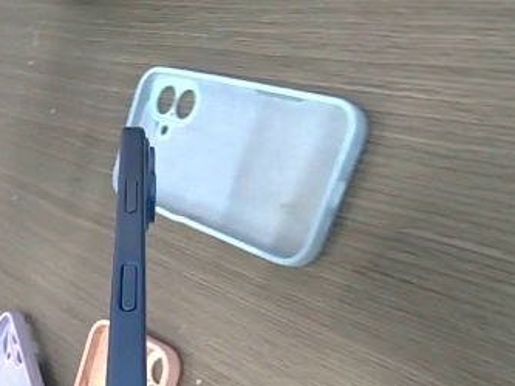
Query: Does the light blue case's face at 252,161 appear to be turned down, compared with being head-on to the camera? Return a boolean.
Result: false
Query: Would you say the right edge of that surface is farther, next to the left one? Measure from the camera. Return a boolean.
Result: false
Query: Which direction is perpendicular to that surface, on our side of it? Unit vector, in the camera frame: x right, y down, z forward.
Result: [-0.59, -0.21, -0.78]
